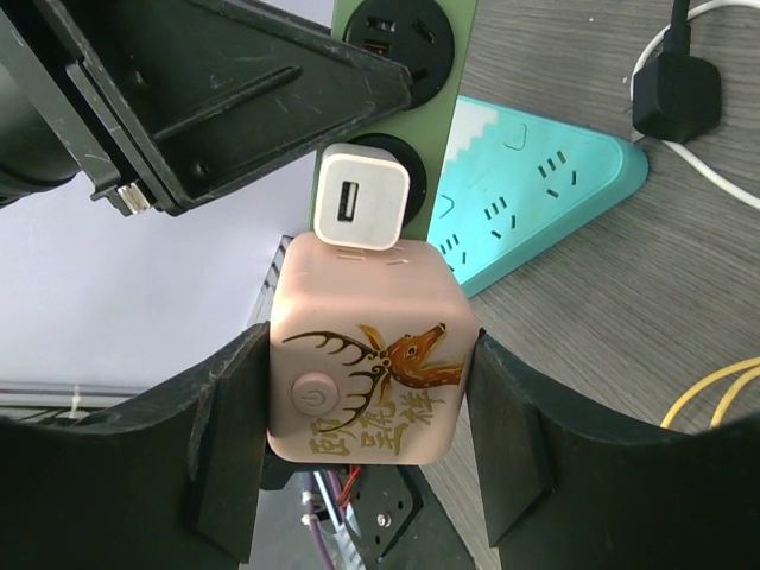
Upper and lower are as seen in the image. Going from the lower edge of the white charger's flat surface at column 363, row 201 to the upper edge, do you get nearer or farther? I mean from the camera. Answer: nearer
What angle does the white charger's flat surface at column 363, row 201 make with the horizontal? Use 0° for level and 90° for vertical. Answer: 64 degrees
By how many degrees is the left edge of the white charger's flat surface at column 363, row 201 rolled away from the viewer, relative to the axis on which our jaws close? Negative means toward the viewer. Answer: -1
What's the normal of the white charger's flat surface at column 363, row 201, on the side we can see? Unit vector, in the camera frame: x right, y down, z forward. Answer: (0.02, 0.38, -0.93)
